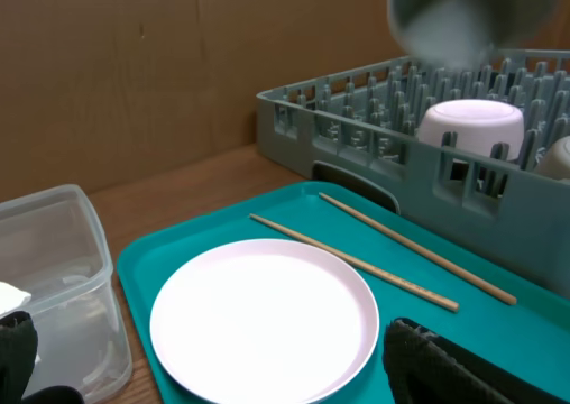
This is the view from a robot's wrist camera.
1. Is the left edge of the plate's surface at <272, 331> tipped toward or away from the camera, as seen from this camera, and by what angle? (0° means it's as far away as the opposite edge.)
away by 4 degrees
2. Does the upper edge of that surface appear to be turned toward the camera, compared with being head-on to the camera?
nope
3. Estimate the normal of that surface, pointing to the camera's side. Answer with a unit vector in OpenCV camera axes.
[-0.05, -0.86, -0.51]
